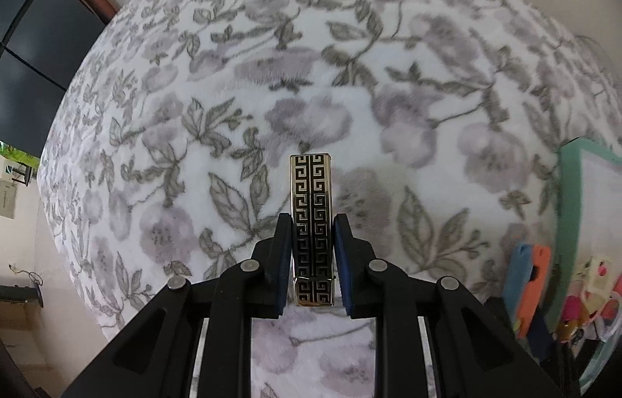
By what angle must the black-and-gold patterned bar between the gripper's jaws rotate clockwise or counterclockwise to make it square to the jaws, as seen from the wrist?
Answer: turn it 2 degrees CW
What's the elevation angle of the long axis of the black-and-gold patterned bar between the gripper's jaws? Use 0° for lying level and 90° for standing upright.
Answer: 4 degrees
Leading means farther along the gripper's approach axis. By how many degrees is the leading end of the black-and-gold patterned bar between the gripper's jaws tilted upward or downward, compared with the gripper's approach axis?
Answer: 63 degrees up
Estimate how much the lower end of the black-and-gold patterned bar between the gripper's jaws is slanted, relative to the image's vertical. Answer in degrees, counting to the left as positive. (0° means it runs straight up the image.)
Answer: -1
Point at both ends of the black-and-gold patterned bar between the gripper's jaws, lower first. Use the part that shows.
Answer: (313, 306) and (309, 154)
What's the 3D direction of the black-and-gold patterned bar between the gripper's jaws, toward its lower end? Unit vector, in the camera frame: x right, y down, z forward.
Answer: x=0.02, y=1.00, z=-0.04
